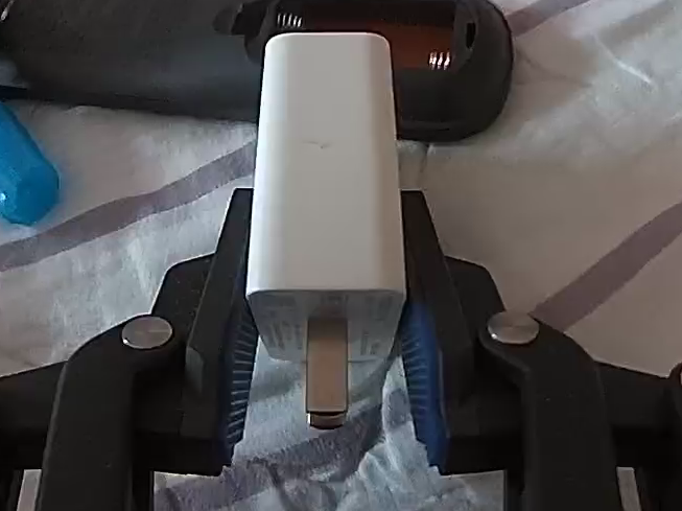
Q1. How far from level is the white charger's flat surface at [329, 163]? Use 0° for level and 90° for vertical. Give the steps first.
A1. Normal (right, down, forward): (0.00, -0.44, -0.90)
Up: (-0.12, -0.44, -0.89)
Result: 7°

